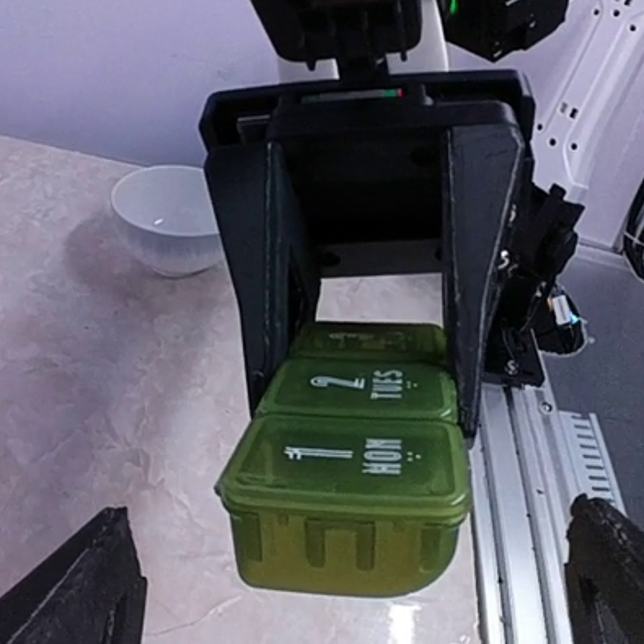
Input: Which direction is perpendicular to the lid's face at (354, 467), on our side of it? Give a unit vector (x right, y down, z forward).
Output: x=-0.03, y=-0.93, z=-0.37
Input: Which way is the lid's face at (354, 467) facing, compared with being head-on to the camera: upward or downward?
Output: up
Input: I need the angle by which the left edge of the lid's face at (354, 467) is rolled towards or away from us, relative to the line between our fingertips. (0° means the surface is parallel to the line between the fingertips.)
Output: 0°
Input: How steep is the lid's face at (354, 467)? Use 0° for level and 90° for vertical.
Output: 24°
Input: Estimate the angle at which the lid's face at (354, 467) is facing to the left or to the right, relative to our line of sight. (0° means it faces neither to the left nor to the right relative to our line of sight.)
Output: 1° left
